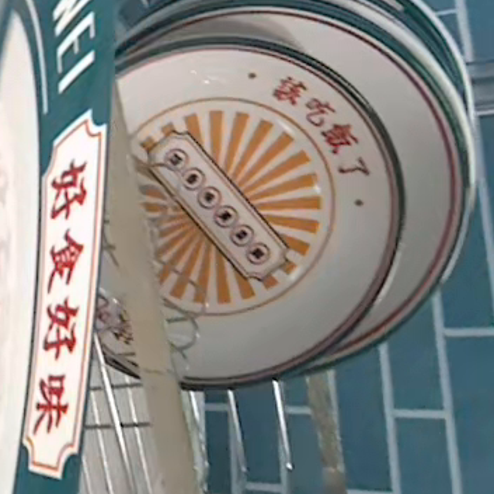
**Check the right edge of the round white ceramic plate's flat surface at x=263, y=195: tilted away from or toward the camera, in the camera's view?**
Away from the camera.

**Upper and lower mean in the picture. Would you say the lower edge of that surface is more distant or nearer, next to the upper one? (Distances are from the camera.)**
More distant.

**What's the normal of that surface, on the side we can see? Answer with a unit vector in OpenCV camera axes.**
[0.23, 0.38, -0.90]

